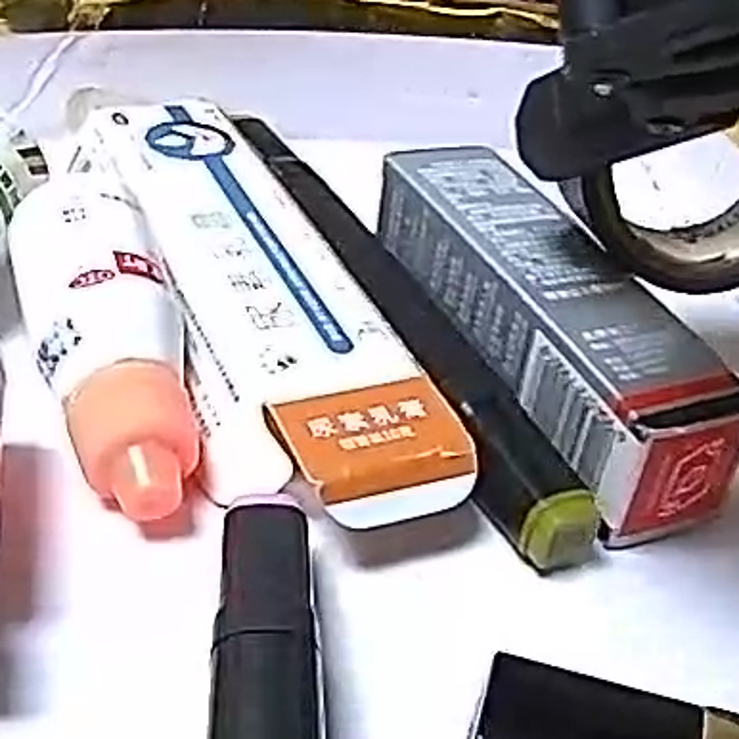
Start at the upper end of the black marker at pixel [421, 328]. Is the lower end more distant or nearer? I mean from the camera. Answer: Nearer.
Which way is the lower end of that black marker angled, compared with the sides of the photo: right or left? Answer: Right.
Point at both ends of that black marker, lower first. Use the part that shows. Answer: [591, 553] and [243, 110]
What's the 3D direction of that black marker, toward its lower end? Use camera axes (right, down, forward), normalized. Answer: [0.43, 0.61, -0.67]
